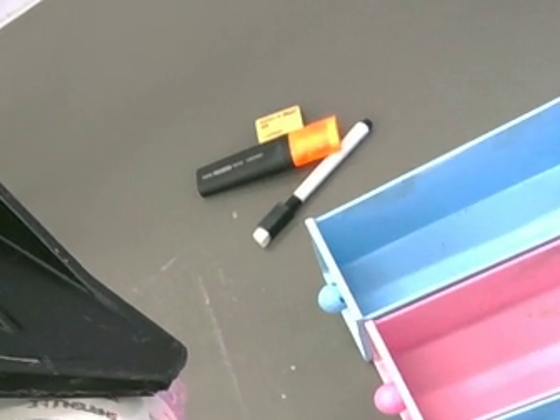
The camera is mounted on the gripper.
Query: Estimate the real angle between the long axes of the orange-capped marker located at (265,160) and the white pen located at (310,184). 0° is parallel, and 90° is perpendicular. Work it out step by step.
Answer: Ends: right (340,134); left (196,184)
Axis, left to right (right, down, forward): x=0.95, y=-0.26, z=-0.16
Other ends: upper (371,122); lower (256,241)
Other axis, lower to upper: x=0.67, y=-0.70, z=0.24
Result: 38°
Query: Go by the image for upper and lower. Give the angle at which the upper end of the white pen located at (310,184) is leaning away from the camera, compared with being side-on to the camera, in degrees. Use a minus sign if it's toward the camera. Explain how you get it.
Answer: Ends: upper (371,122); lower (256,241)
Axis, lower to upper (right, down, forward): x=0.67, y=-0.70, z=0.24
Result: 17
